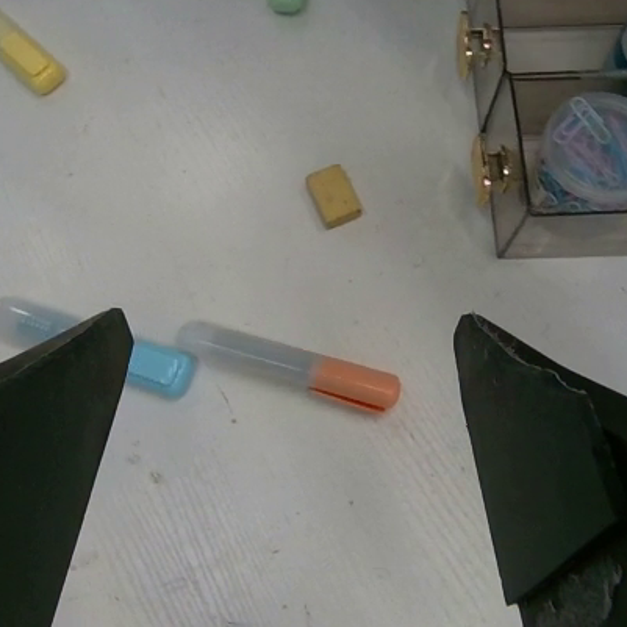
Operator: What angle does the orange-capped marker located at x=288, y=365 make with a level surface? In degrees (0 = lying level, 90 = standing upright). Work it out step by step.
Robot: Ends: right x=399, y=397; left x=178, y=332
Axis, left to right (right, down, forward): x=0.94, y=0.25, z=-0.25
Up: x=-0.06, y=-0.27, z=-0.96
Result: 7 deg
